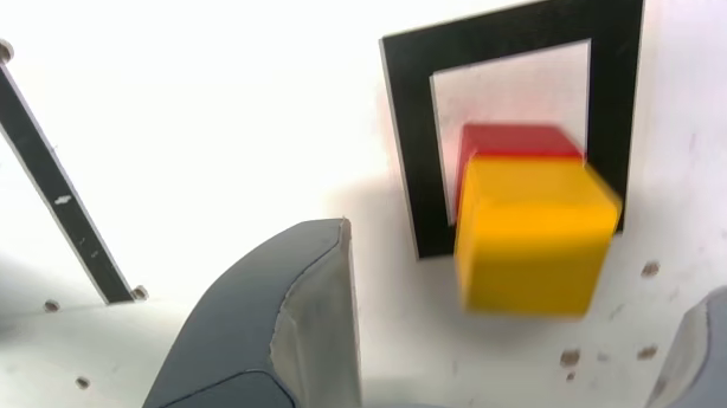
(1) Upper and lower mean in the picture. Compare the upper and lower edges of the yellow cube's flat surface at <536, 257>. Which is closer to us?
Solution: upper
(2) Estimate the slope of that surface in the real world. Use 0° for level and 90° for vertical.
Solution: 1 degree
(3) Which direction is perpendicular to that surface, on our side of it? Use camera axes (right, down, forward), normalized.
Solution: x=-0.07, y=0.39, z=-0.92
